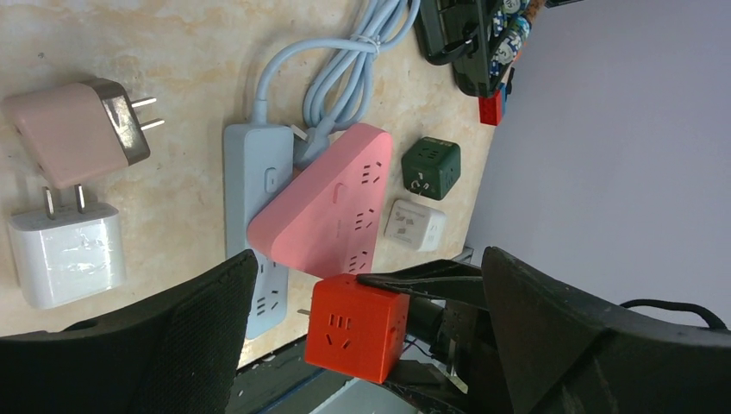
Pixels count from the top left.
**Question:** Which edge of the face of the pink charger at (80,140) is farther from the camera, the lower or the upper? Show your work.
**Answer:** Normal (right, down, forward): x=0.75, y=0.32, z=-0.58
Result: lower

